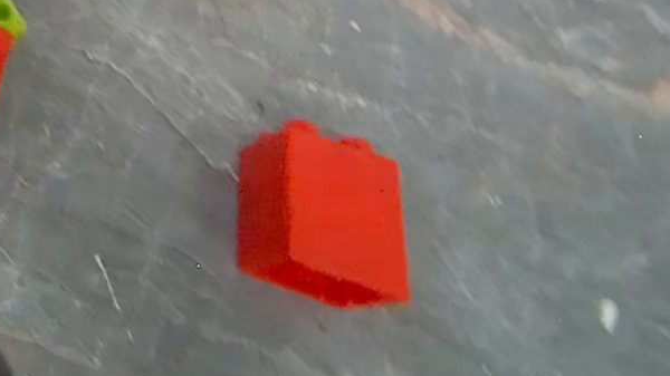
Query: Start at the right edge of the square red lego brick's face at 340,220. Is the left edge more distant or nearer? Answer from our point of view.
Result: Nearer.
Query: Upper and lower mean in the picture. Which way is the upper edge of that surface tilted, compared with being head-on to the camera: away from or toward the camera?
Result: Away from the camera.
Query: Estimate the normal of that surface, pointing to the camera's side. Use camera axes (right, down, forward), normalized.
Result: (0.51, -0.25, -0.82)
